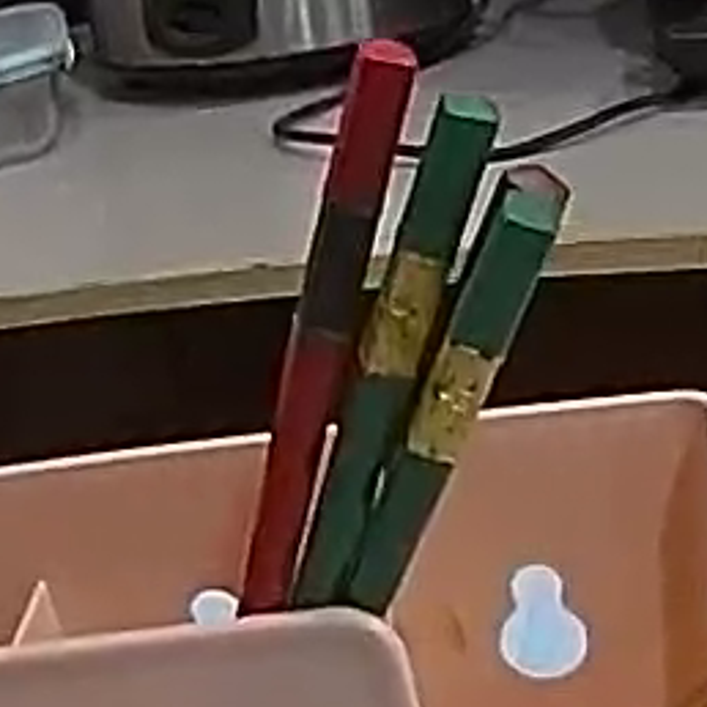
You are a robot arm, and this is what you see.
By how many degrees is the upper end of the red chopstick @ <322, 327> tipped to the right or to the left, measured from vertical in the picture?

13 deg to the right

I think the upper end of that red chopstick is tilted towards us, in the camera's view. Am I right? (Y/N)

Y

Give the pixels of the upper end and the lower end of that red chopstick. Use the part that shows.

<390, 41> and <260, 616>

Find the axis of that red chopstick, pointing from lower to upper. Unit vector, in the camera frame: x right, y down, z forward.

x=0.20, y=-0.86, z=-0.48

